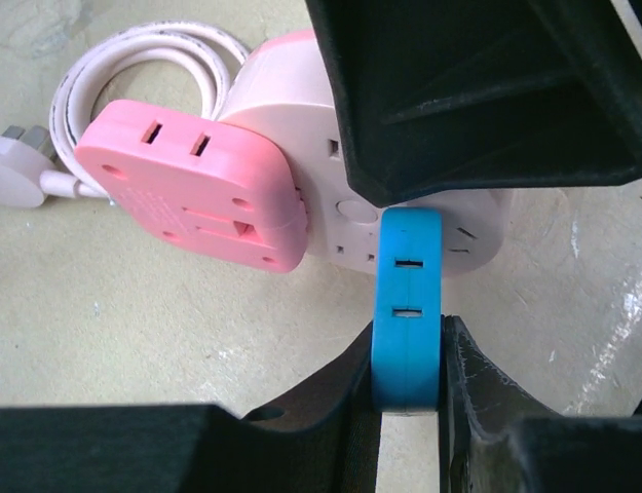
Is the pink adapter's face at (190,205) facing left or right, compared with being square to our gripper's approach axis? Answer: Left.
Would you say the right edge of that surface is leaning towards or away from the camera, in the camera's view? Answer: Towards.
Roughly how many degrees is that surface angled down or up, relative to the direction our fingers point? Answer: Down by 8 degrees.
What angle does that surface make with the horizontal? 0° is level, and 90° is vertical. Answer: 66 degrees.
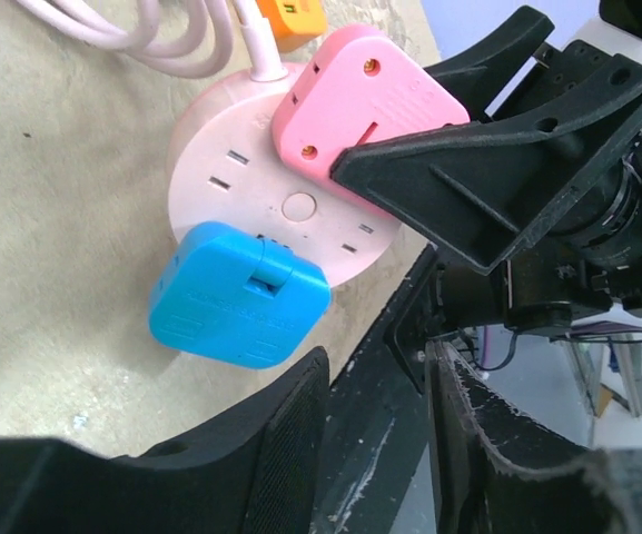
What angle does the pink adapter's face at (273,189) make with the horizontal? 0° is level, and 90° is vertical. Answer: 54 degrees.
